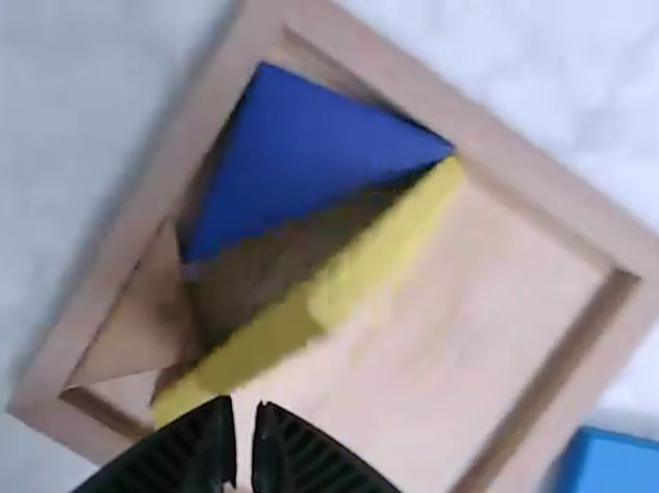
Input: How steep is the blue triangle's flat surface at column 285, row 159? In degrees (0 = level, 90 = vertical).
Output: 1 deg.
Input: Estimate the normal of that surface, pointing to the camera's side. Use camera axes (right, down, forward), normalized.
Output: (0.09, 0.13, -0.99)
